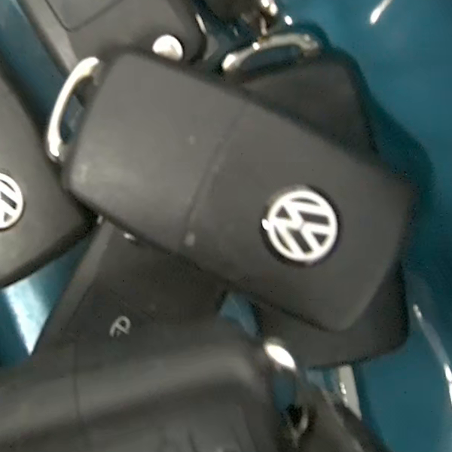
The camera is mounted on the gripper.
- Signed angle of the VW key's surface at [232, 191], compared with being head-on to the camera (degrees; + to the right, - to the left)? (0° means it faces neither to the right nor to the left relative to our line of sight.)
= 8
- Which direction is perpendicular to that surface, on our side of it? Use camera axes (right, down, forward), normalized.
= (0.12, 0.16, -0.98)
